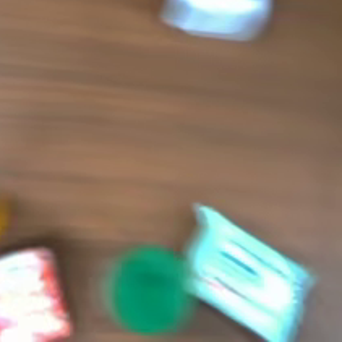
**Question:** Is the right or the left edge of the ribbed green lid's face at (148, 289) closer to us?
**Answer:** Left.

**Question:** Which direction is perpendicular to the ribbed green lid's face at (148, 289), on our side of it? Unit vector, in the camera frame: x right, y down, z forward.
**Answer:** x=0.23, y=-0.19, z=-0.95

